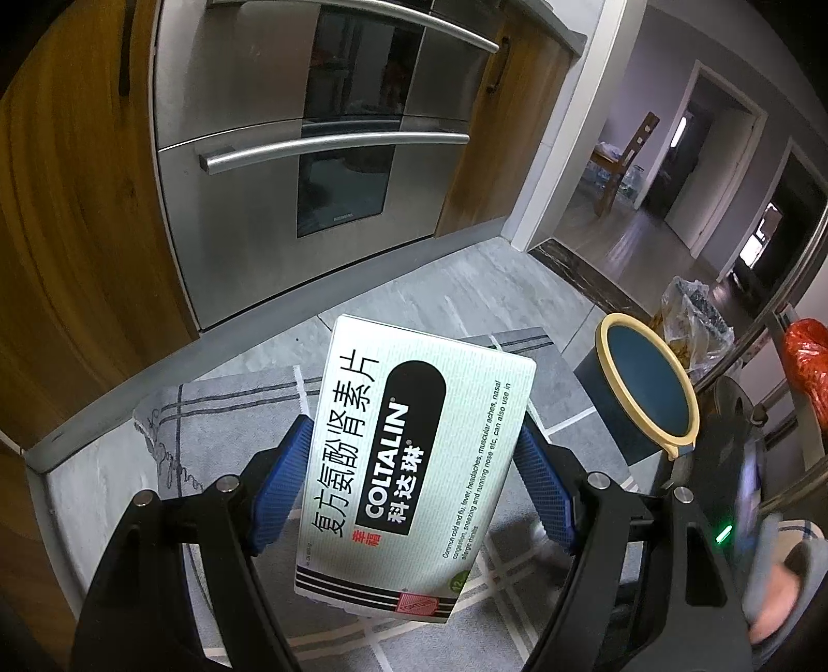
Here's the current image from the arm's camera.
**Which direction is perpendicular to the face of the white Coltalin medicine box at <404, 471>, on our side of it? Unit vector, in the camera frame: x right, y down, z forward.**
(0.01, -0.08, -1.00)

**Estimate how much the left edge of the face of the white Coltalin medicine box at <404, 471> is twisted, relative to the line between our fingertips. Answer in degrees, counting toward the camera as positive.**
-1

